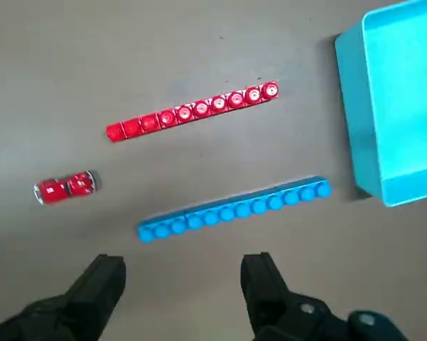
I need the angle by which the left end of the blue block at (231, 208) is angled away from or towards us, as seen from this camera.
towards us by 5 deg
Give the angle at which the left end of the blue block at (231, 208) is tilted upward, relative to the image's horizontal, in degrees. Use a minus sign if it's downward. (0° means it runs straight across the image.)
-15
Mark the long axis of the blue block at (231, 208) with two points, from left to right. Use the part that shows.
(138, 233) and (329, 182)
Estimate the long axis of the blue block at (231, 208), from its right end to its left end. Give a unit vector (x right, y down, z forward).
[-0.97, 0.25, -0.06]
